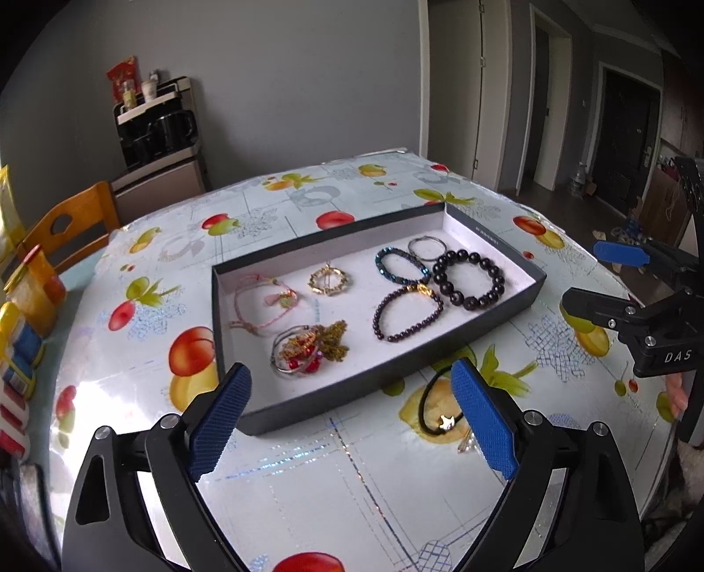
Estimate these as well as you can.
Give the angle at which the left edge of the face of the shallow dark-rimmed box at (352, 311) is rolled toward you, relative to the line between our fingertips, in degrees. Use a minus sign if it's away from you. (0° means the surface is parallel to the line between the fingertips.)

-4

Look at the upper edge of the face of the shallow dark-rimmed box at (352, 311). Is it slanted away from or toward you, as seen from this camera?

away

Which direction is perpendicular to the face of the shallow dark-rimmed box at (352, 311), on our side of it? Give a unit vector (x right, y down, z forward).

[-0.05, -0.73, -0.68]

